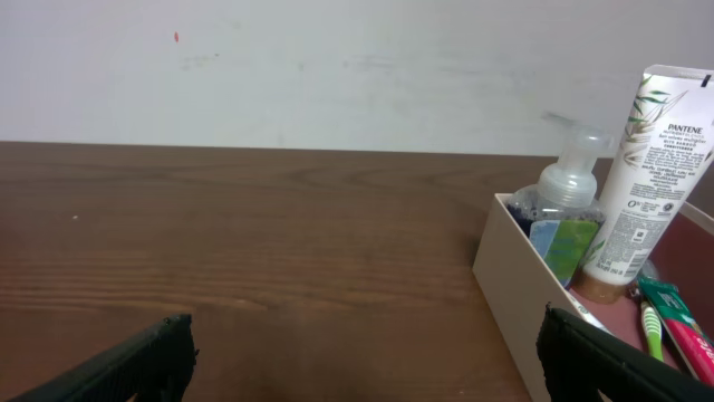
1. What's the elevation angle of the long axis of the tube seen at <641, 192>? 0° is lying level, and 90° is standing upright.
83 deg
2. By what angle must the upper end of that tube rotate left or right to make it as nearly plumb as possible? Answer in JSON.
{"turn": "right", "degrees": 6}
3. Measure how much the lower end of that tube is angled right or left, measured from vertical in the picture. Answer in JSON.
{"direction": "left", "degrees": 21}
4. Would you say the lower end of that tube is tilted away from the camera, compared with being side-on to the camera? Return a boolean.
true
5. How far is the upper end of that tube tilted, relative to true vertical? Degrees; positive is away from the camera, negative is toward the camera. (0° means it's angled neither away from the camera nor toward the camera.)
3
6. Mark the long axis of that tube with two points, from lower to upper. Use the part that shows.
<599, 303> and <691, 66>
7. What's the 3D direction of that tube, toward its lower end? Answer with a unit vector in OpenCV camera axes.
x=-0.03, y=0.91, z=0.41
